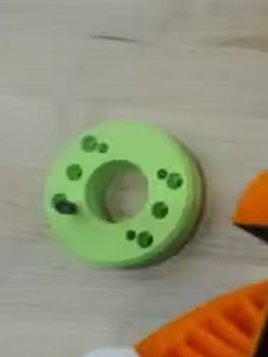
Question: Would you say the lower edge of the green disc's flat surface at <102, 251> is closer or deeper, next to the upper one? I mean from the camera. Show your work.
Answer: Normal (right, down, forward): [-0.43, -0.25, -0.87]
Result: closer

